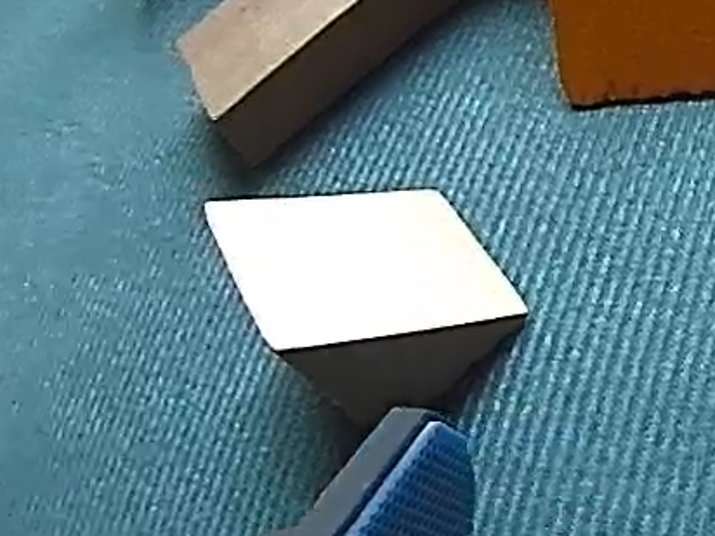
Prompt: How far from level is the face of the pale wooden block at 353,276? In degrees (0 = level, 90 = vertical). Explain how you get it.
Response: Normal (right, down, forward): [0.01, -0.78, -0.63]
Up: [-0.50, -0.48, -0.72]
Result: 35°.

